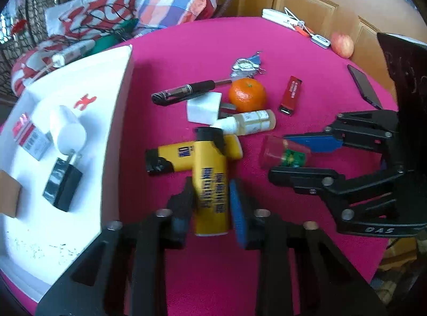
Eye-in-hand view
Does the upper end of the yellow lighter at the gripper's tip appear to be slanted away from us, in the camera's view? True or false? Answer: True
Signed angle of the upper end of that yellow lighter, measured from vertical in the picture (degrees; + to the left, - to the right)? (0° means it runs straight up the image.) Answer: 2
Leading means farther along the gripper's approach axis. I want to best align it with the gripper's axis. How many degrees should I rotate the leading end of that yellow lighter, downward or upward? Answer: Turn it 53 deg down
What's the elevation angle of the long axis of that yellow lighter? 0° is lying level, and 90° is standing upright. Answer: 12 deg
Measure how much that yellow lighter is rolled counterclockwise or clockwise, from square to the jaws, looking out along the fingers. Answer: 2 deg CCW
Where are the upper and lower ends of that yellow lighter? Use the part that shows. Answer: (209, 126) and (212, 235)
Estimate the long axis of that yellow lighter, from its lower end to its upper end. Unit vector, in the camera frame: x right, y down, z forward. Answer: x=-0.03, y=-0.96, z=0.28
